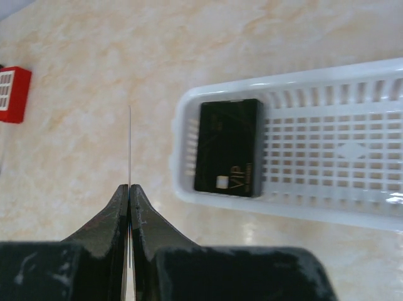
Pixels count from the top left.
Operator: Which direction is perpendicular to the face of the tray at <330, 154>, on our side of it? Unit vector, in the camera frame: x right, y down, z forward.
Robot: [-0.40, -0.12, -0.91]
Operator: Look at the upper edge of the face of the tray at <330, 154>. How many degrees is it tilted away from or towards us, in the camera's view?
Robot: 6 degrees away
